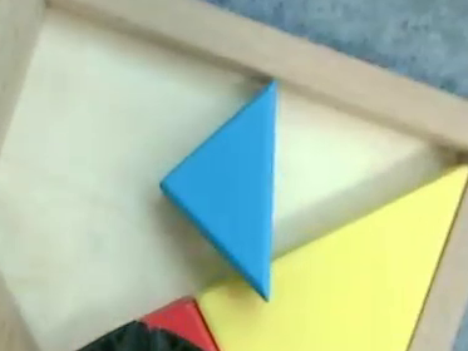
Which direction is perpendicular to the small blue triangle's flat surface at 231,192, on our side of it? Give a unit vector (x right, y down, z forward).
(0.12, -0.16, -0.98)
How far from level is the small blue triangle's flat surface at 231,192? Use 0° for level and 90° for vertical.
8°
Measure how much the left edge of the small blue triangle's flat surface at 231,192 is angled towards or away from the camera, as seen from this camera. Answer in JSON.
{"direction": "towards", "degrees": 6}
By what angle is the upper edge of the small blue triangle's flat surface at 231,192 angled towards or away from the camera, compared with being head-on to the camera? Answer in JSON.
{"direction": "away", "degrees": 8}
